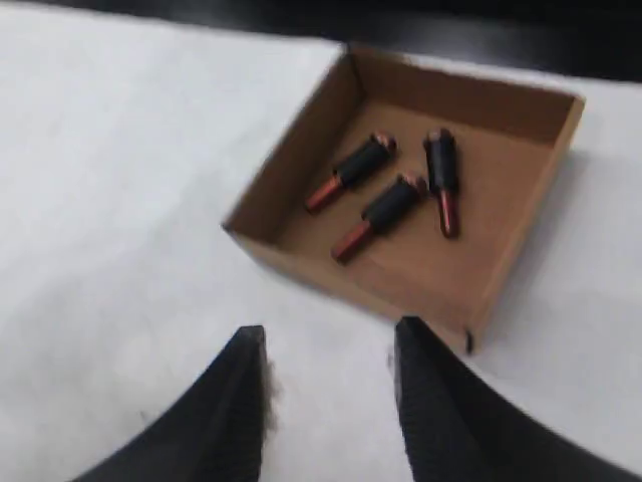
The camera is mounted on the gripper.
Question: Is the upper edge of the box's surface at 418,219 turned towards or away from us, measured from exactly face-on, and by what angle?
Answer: away by 32°

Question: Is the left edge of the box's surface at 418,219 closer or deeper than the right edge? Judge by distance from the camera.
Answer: deeper

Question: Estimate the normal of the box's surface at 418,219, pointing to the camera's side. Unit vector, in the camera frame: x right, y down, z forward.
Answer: (-0.30, -0.49, -0.82)

